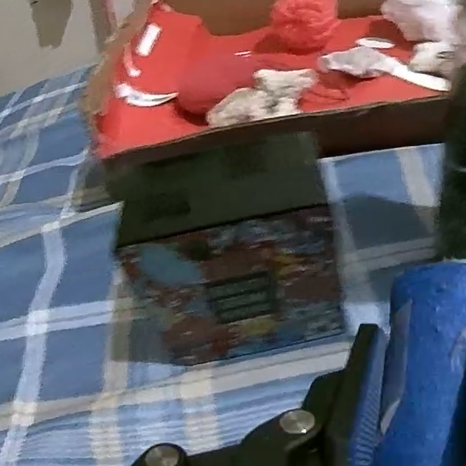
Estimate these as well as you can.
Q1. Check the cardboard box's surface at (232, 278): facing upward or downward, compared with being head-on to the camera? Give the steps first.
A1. Normal (right, down, forward): [0.05, 0.66, -0.75]
Result: downward

